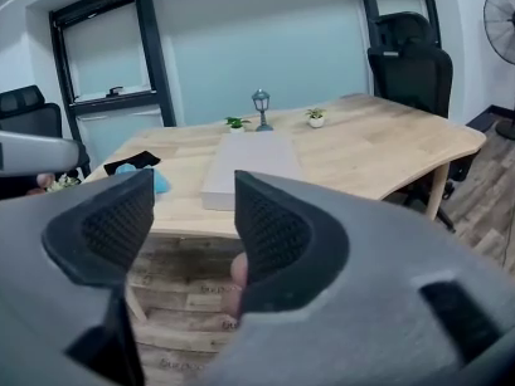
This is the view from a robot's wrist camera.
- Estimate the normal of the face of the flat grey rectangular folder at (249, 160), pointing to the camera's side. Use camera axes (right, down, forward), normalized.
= [-0.03, -0.76, -0.65]
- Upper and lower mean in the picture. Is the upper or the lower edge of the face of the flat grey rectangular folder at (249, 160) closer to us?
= Lower.
